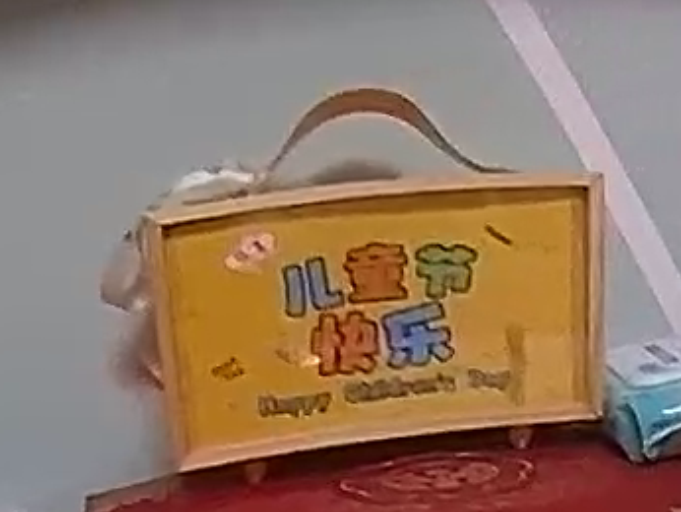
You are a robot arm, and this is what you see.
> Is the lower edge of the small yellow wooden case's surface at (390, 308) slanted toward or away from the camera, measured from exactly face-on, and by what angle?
4° away from the camera.
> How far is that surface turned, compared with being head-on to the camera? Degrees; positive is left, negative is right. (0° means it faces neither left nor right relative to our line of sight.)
-9
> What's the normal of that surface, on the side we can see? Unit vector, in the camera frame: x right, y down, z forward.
[0.12, 0.02, -0.99]
